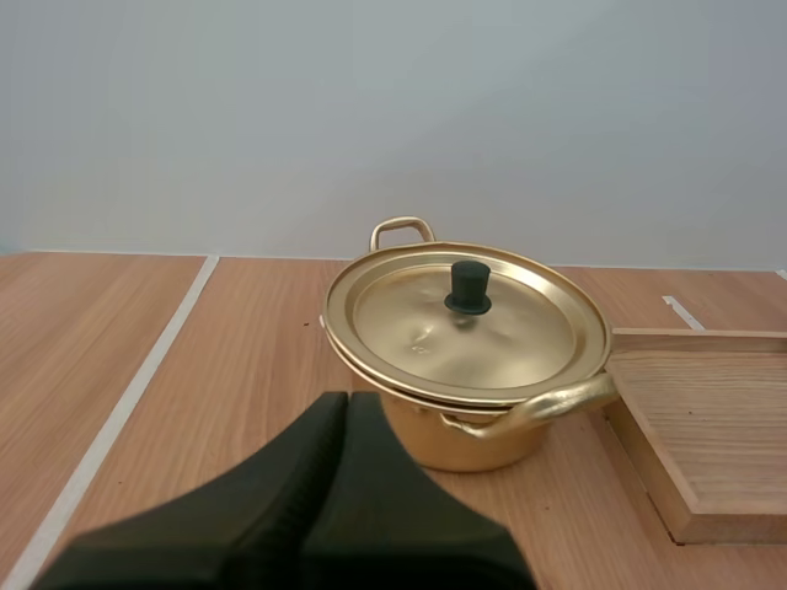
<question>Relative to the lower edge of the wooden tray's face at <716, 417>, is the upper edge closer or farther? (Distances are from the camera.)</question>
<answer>Farther.</answer>
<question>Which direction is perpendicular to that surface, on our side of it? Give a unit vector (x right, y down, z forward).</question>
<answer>(0.04, -0.86, -0.52)</answer>
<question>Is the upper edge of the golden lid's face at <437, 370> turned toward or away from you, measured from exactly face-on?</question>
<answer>Away from me.</answer>
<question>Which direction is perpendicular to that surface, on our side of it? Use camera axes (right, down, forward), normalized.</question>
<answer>(0.04, -0.86, -0.51)</answer>
